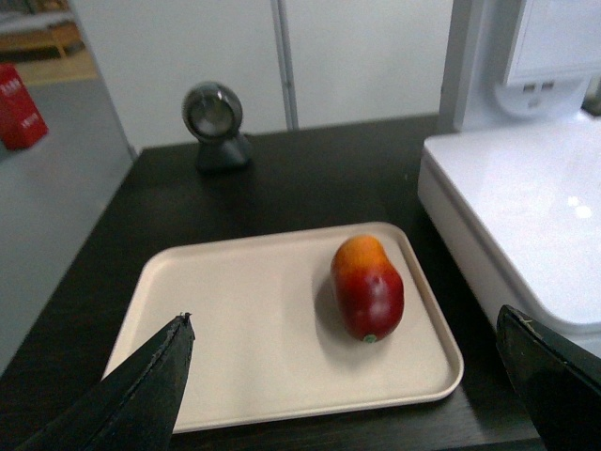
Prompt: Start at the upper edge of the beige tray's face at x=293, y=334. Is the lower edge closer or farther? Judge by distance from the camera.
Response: closer

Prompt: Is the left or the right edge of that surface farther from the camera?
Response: left

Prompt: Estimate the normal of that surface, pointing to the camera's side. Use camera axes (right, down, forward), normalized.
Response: (-0.12, -0.79, -0.61)

